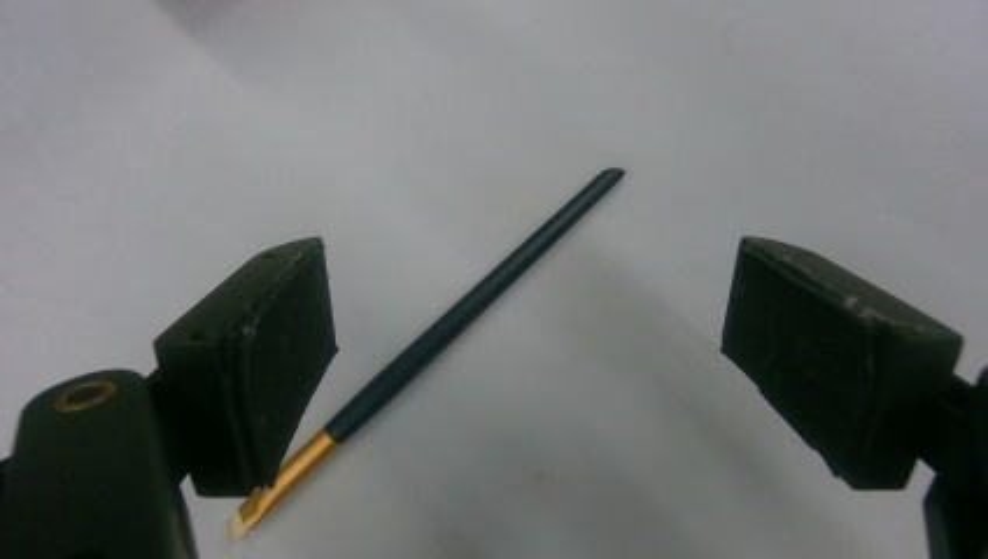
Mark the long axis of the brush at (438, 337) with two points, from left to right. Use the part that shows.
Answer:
(226, 533) and (620, 168)
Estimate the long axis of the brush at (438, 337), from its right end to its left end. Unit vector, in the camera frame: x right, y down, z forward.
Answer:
[-0.73, 0.68, 0.01]
